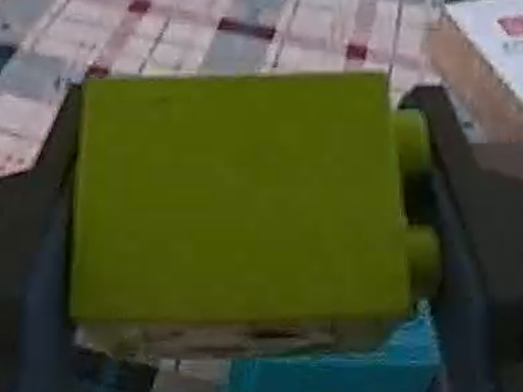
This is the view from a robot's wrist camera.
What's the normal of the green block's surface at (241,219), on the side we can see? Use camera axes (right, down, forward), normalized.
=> x=-0.04, y=-0.29, z=-0.96
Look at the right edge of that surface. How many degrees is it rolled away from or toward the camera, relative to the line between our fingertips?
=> 4° toward the camera
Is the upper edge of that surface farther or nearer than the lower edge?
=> Farther
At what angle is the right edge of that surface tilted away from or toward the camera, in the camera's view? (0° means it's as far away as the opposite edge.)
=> 4° toward the camera
